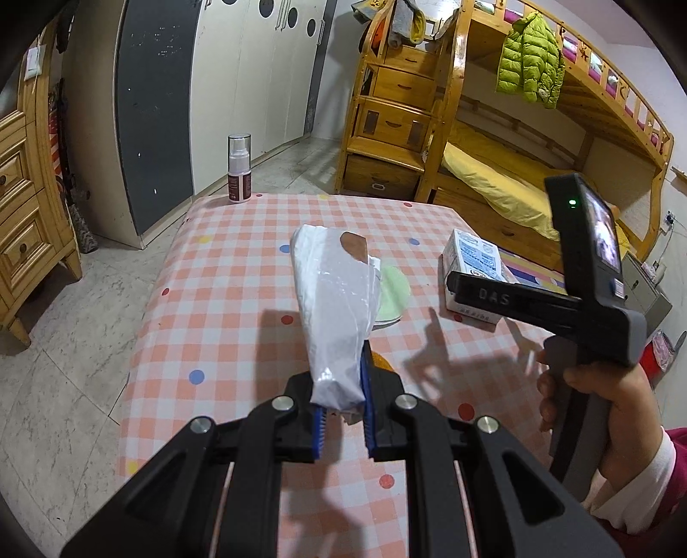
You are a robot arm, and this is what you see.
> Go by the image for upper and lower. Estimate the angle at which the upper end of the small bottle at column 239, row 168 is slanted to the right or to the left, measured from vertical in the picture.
1 degree right
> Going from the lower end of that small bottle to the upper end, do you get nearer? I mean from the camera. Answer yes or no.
yes
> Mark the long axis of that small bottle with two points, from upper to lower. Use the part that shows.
column 240, row 134 and column 239, row 203
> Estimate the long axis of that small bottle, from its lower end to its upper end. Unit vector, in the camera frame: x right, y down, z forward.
x=0.13, y=-0.84, z=-0.52
